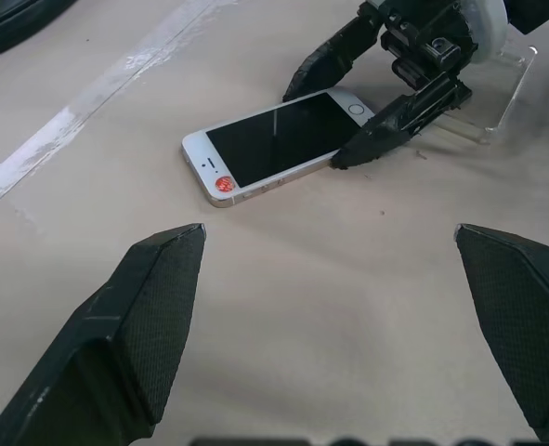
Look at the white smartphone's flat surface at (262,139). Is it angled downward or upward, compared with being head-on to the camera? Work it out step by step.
Normal (right, down, forward): [-0.02, -0.57, -0.82]
Result: Upward.
